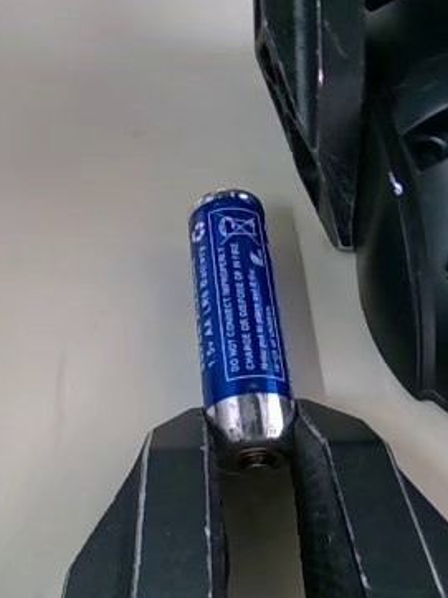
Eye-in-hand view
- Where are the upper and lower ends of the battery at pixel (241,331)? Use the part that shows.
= (224,189) and (257,468)
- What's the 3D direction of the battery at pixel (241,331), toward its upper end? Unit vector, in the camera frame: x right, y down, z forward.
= x=-0.09, y=-0.82, z=0.57
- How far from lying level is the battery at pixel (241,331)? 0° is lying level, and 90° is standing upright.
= 1°.
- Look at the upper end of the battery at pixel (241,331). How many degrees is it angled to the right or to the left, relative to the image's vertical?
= 7° to the left.
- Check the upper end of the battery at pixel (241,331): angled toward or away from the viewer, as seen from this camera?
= Away from the viewer.
